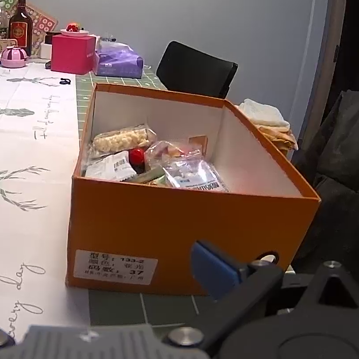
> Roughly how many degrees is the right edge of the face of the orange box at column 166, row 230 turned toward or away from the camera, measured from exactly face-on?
10° away
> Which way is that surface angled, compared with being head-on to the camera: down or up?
down
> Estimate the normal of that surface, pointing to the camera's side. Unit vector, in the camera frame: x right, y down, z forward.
(0.18, 0.48, -0.86)
